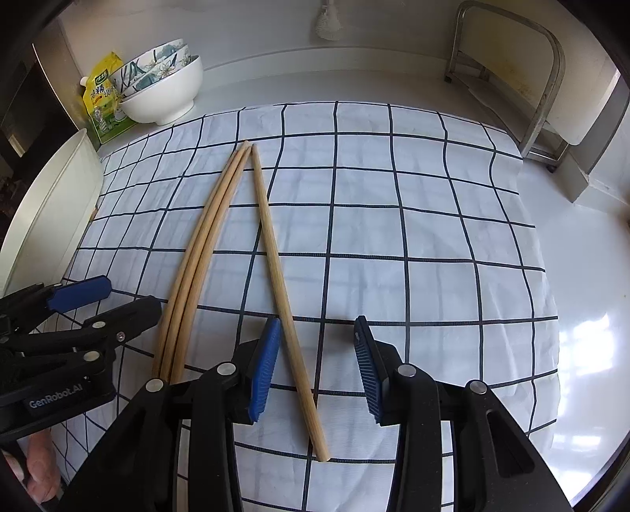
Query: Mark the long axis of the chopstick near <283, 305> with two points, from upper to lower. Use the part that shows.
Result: <254, 144> and <324, 461>
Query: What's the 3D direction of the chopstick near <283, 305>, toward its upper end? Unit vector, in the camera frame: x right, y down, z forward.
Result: [-0.25, -0.85, 0.46]
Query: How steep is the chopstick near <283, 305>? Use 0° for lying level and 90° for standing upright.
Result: 0 degrees
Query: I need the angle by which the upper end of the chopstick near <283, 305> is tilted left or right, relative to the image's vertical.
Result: Left by 13 degrees
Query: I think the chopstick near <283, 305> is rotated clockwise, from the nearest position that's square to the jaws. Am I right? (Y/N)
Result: N
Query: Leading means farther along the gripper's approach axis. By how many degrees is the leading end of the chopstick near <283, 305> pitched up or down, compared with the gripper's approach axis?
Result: Up by 50 degrees
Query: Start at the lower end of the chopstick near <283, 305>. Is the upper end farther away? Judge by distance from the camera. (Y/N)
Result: Y
